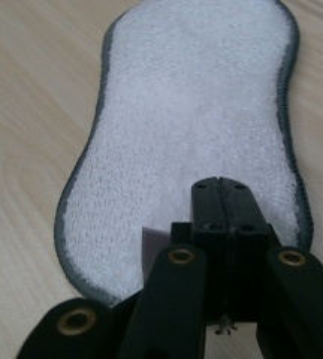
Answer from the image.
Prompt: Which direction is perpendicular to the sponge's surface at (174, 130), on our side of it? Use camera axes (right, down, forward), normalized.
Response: [-0.21, -0.43, -0.88]

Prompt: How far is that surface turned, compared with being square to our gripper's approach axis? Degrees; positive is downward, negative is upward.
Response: -43

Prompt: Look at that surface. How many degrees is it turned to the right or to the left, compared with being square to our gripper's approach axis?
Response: To the left by 12°

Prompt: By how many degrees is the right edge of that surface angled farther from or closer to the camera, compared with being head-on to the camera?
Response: Closer to the camera by 12°

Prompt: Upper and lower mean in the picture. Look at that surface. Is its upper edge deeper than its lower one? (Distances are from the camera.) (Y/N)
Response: Y

